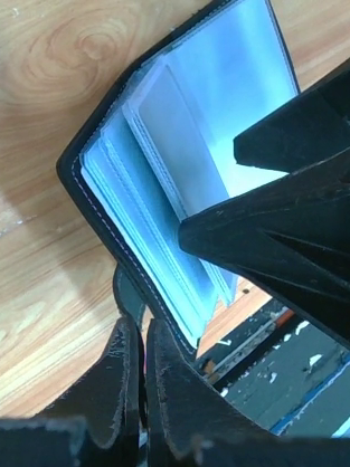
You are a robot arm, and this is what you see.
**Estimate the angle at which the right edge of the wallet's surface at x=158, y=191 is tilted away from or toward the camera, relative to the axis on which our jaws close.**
away by 52 degrees

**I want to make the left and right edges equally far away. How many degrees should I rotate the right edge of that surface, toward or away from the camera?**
turn it toward the camera by 54 degrees

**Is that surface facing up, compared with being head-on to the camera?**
yes

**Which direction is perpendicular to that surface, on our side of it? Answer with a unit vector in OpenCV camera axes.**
x=0.82, y=-0.10, z=-0.56

